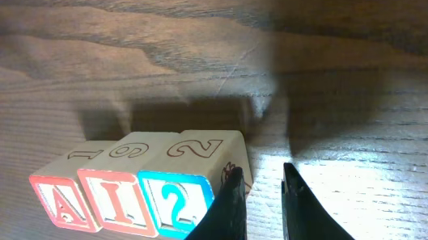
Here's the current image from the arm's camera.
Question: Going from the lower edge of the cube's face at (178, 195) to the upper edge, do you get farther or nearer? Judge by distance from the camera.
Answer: nearer

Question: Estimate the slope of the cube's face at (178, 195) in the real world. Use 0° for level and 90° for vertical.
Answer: 2 degrees

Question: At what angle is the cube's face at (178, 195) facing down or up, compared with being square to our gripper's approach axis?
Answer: 4 degrees up

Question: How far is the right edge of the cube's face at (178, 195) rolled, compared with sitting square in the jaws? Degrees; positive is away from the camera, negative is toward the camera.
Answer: -16

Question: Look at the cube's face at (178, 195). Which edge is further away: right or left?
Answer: the left edge

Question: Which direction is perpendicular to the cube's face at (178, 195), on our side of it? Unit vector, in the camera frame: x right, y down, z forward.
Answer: x=-0.41, y=0.42, z=-0.81

